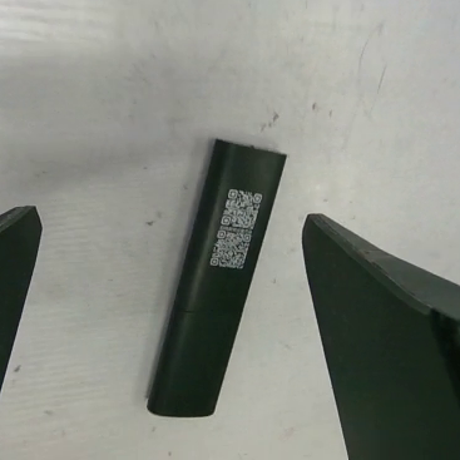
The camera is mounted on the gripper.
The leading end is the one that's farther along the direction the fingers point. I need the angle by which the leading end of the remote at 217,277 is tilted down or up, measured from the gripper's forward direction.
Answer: Up by 48°.
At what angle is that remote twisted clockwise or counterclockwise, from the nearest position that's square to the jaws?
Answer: Clockwise by 17°.
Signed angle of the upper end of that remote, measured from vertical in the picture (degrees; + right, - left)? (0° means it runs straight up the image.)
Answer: 14
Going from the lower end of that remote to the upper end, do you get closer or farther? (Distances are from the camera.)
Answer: Closer.
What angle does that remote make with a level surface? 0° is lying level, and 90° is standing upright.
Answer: 0°.
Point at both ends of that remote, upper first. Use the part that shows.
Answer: 250,146 and 180,422
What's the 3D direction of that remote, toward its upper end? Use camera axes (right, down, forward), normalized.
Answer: x=0.24, y=-0.94, z=-0.25
